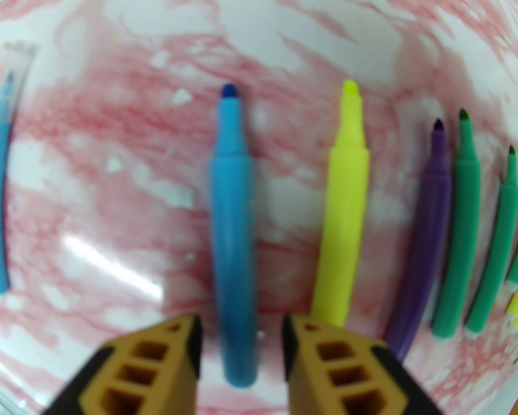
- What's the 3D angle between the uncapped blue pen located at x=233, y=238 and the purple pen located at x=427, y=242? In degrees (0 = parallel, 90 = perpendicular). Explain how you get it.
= Ends: upper x=229, y=84; lower x=240, y=387
Axis, lower to upper (right, down, forward): [-0.03, -1.00, -0.07]
Other ends: upper x=440, y=119; lower x=388, y=359
Other axis, lower to upper: [0.15, -0.98, -0.09]
Result: 10°
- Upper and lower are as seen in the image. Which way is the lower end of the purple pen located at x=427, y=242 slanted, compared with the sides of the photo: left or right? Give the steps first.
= Ends: lower x=388, y=359; upper x=440, y=119
Result: left
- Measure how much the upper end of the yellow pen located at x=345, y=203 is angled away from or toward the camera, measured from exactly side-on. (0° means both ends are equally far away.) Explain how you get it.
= Ends: upper x=350, y=80; lower x=324, y=325
Axis, lower to upper (right, down, forward): [0.10, -0.99, -0.07]
Result: toward by 2°
